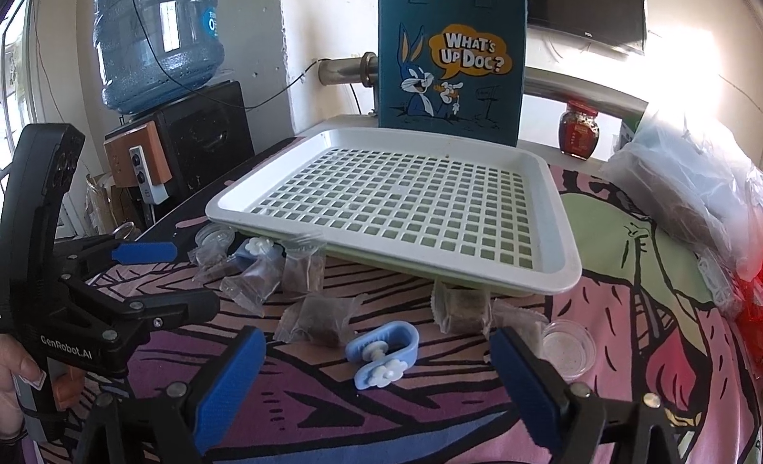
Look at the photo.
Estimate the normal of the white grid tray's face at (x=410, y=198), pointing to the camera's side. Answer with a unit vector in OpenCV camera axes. x=-0.03, y=-0.81, z=-0.58
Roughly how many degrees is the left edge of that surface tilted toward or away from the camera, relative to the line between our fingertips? Away from the camera by 2°.
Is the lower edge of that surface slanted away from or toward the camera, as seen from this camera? Toward the camera.
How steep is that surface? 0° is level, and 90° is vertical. 0°.
